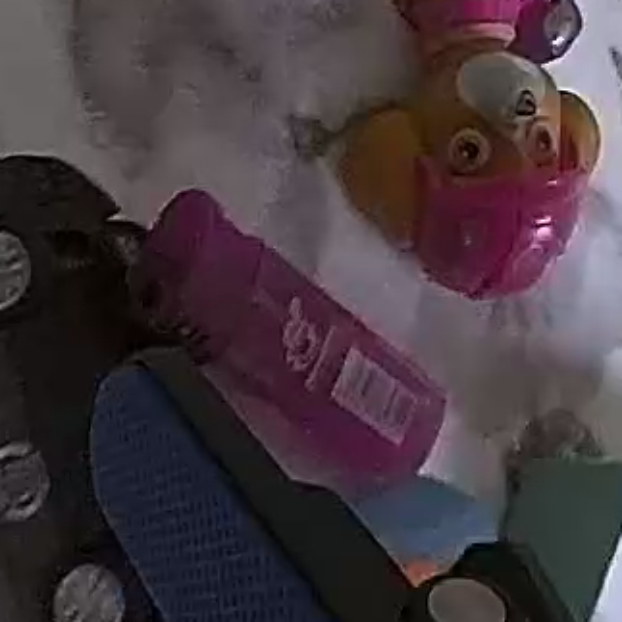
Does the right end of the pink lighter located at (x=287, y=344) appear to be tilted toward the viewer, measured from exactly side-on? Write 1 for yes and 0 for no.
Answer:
0
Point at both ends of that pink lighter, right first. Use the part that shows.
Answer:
(x=420, y=463) and (x=150, y=225)
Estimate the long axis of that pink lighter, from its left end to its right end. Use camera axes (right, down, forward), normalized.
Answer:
(0.50, 0.44, 0.75)
